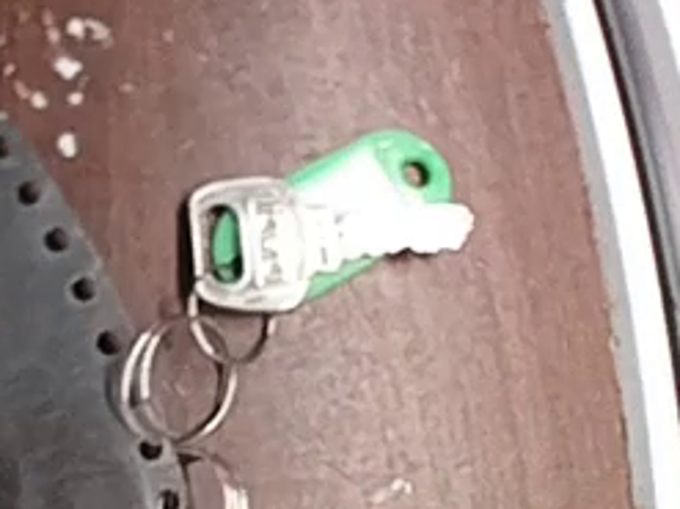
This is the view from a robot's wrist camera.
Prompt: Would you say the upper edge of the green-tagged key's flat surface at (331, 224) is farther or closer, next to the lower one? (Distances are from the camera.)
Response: Farther.

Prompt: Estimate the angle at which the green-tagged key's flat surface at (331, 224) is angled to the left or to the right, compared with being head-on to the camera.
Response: 19° right.

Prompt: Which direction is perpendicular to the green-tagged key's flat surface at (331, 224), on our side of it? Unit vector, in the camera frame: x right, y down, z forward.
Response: x=0.32, y=-0.24, z=-0.92

